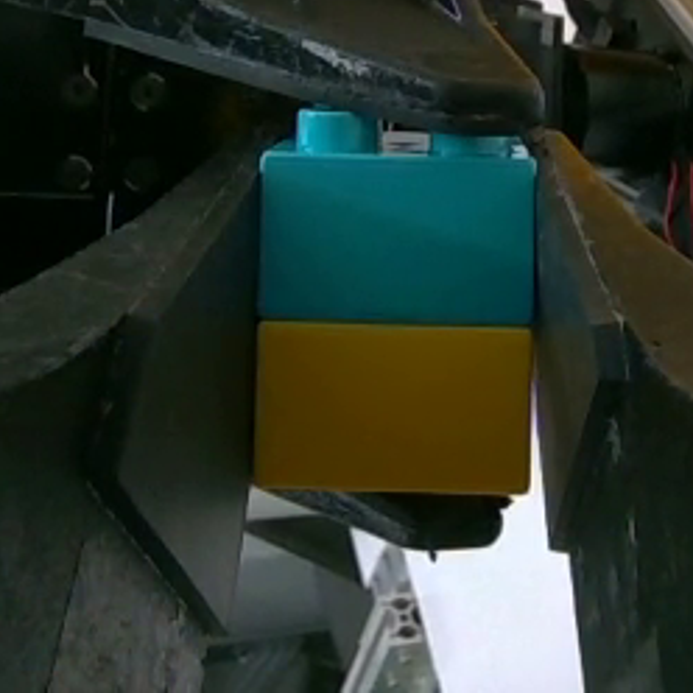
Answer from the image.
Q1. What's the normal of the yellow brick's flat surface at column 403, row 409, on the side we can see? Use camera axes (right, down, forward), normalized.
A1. x=-0.12, y=0.32, z=-0.94

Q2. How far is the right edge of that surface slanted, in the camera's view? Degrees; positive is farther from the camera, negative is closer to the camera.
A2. -4

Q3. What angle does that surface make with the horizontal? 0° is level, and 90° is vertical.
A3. 66 deg.

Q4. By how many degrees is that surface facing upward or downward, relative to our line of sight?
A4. Down by 22 deg.

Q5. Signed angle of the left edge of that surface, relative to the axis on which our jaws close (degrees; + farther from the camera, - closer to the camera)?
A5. 1

